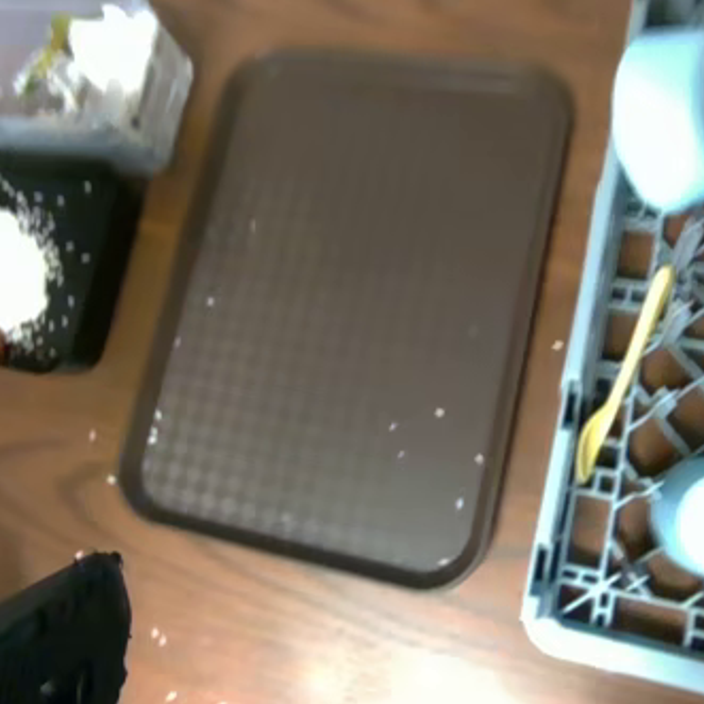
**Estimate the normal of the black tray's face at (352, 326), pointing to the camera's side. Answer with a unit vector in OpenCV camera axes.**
(-0.33, -0.20, -0.92)

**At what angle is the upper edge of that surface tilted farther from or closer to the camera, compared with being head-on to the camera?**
Farther by 14°

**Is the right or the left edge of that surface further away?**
Left

